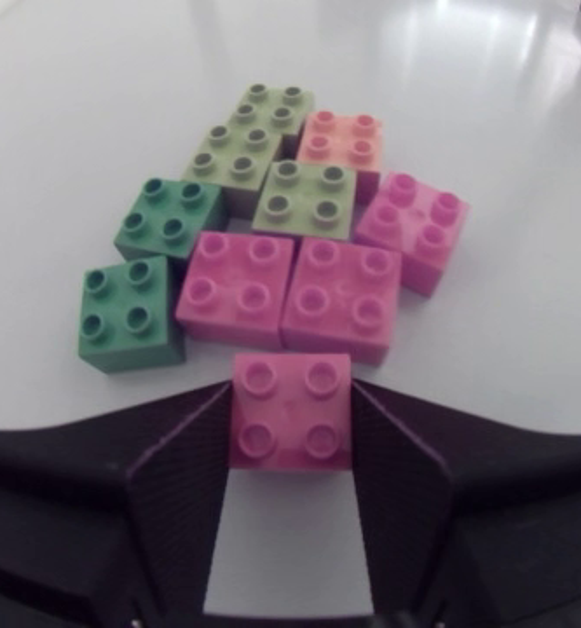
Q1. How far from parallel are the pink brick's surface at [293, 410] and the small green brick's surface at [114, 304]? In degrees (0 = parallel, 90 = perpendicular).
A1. 7°

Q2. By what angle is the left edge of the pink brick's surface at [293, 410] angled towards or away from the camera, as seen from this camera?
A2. 2° away from the camera

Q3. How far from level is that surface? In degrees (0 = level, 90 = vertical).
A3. 10°

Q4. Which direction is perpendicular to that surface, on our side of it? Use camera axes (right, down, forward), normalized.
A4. x=-0.04, y=-0.24, z=-0.97

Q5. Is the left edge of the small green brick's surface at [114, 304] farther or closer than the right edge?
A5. Farther

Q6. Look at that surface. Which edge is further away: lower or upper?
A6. The upper edge

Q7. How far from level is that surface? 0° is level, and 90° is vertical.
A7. 3°

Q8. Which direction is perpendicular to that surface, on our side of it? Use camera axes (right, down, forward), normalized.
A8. x=-0.07, y=-0.35, z=-0.93

